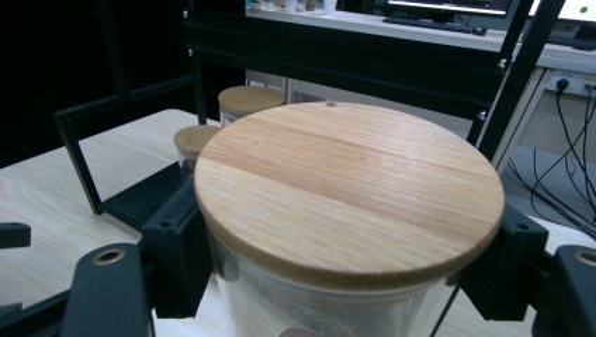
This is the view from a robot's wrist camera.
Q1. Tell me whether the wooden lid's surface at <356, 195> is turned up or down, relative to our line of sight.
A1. Up.

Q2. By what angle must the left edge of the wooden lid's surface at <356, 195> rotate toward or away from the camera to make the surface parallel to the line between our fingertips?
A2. Turn it away from the camera by 1 deg.

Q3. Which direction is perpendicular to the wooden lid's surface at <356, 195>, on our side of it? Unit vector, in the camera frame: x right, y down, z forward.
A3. x=0.02, y=-0.80, z=-0.60

